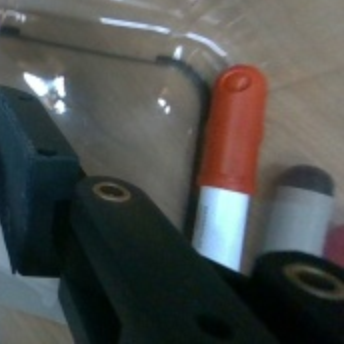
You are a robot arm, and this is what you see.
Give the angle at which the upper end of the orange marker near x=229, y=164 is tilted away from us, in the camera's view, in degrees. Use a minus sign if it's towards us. 7
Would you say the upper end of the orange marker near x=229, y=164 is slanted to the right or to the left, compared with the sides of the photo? To the right.
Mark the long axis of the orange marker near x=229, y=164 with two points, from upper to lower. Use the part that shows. x=244, y=65 and x=214, y=264
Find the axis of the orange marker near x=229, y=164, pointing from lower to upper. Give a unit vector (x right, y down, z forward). x=0.18, y=-0.98, z=0.09
